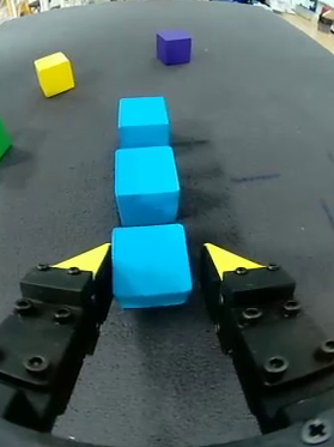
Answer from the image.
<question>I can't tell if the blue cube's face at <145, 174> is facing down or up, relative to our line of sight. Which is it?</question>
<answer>Up</answer>
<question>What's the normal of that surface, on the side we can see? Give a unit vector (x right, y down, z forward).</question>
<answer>x=0.01, y=-0.46, z=-0.89</answer>
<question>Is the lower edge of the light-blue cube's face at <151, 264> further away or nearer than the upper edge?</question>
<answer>Nearer</answer>
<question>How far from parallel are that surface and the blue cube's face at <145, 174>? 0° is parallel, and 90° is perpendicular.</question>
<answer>1°</answer>
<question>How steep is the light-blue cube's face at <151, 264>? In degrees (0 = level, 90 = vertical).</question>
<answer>1°</answer>
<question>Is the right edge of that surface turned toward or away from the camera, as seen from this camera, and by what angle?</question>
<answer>Toward the camera by 3°</answer>
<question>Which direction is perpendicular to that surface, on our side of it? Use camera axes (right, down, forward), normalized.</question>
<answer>x=0.00, y=-0.46, z=-0.89</answer>
